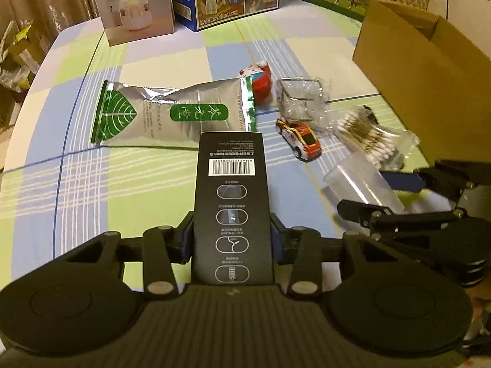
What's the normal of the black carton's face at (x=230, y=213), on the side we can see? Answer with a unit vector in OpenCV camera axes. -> x=0.05, y=-0.48, z=-0.87
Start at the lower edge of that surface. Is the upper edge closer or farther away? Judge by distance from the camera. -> Farther away
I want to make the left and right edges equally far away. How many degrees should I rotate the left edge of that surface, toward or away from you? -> 0°
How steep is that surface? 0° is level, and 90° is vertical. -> 2°
